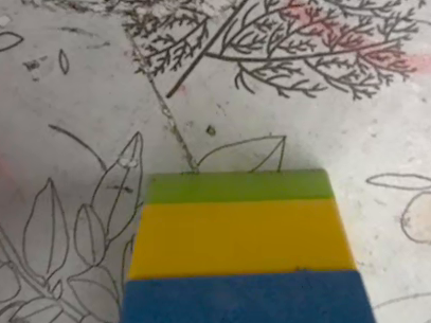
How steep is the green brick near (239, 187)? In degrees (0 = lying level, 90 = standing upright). 1 degree.
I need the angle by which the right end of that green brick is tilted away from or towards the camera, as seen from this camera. 0 degrees.
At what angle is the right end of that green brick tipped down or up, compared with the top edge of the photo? 2 degrees up.
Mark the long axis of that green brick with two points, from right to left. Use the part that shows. (332, 184) and (145, 189)
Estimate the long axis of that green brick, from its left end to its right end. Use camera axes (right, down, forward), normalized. [1.00, -0.02, -0.03]
